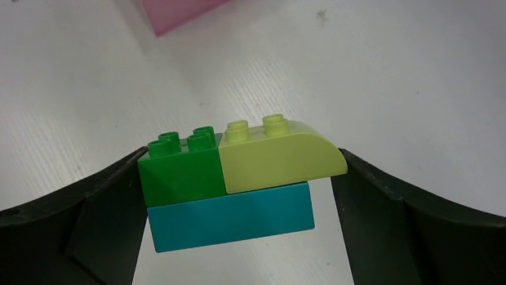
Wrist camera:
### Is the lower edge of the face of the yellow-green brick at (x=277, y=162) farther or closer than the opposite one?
farther

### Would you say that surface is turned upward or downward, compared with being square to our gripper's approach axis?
up

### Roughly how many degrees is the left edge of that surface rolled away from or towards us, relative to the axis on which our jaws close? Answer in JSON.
{"direction": "towards", "degrees": 3}

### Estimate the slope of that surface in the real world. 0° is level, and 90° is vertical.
22°

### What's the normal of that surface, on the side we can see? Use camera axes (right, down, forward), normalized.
x=0.06, y=0.22, z=-0.97

